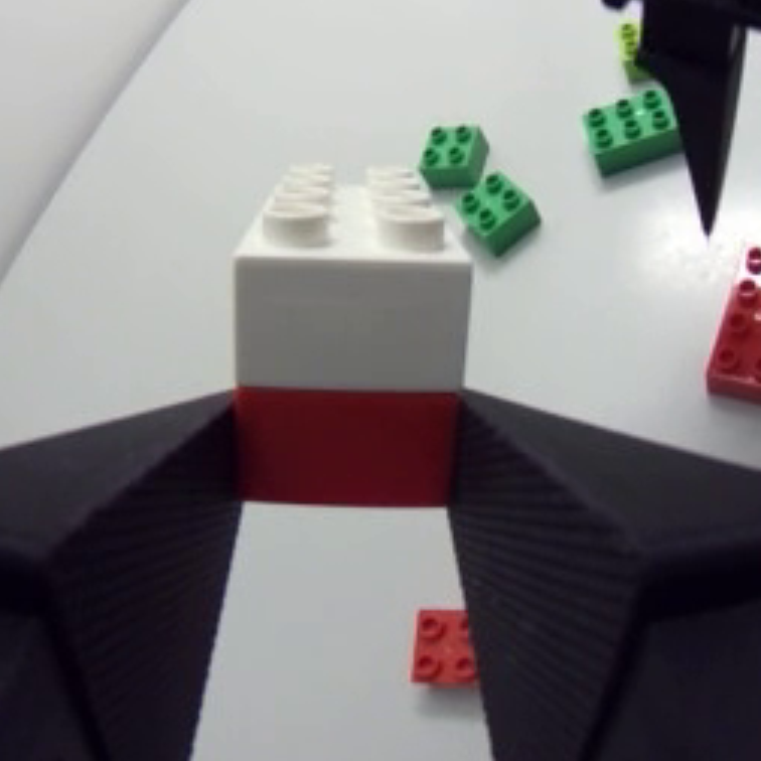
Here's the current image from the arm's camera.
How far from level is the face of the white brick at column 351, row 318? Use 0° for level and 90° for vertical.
57°

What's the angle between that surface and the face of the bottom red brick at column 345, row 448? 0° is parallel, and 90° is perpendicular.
6°

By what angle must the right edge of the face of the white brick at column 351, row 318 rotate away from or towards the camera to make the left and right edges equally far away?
turn it 1° towards the camera

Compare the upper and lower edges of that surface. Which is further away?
lower

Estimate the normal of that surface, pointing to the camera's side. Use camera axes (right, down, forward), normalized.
[0.06, 0.40, -0.91]

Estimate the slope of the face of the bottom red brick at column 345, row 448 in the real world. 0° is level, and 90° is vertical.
52°

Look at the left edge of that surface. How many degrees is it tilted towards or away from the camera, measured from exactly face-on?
1° towards

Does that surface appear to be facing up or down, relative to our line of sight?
down

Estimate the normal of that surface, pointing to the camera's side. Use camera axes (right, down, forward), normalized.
[0.06, 0.29, -0.95]

